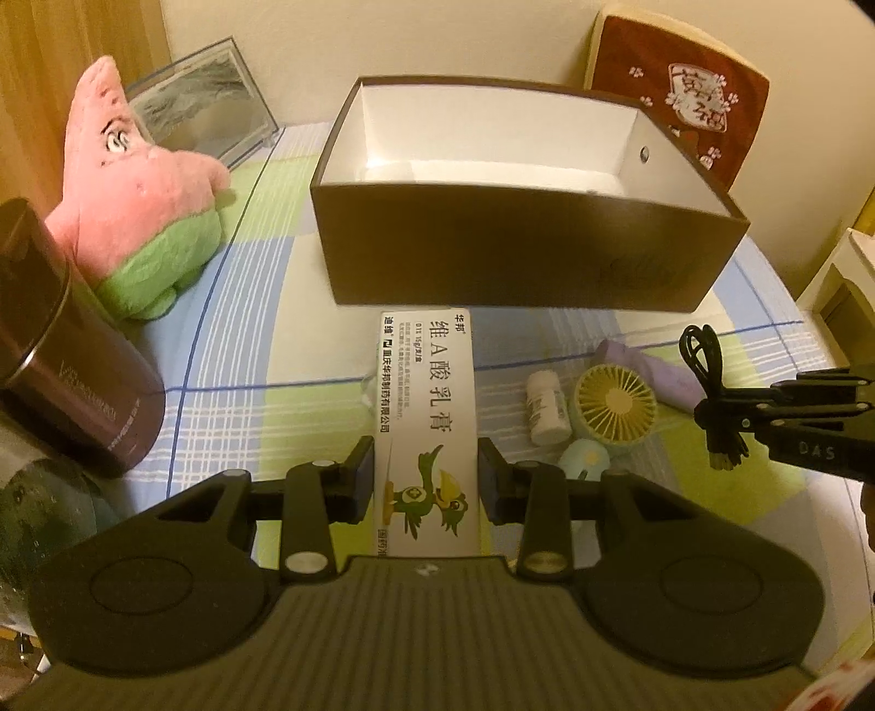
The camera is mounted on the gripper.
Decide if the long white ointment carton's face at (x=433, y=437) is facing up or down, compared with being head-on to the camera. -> Up
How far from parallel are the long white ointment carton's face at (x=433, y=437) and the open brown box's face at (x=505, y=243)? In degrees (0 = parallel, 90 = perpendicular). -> 86°
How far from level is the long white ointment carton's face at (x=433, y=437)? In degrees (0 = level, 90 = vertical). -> 5°
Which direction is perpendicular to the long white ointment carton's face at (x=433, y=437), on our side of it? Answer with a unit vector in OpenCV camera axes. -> [0.01, -0.47, -0.88]
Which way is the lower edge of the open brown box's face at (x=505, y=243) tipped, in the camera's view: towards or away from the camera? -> Away
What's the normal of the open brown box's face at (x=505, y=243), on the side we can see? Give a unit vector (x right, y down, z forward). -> [0.01, 0.85, -0.53]
